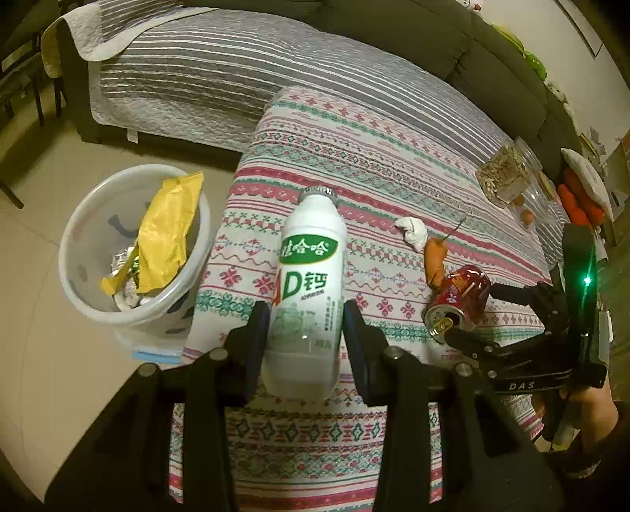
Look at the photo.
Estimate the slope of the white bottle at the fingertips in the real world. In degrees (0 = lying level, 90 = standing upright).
6°

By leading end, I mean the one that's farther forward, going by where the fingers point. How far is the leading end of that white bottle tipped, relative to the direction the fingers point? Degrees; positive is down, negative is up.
-51

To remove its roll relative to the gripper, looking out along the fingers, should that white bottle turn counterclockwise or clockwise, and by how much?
turn it counterclockwise by 7°

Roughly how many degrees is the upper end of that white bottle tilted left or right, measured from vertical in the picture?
right by 5°

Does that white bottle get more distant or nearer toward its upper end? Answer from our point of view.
more distant

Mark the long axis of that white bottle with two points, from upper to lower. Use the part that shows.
[318, 186] and [299, 399]

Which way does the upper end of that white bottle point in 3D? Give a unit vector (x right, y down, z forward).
(0.08, -0.92, 0.38)

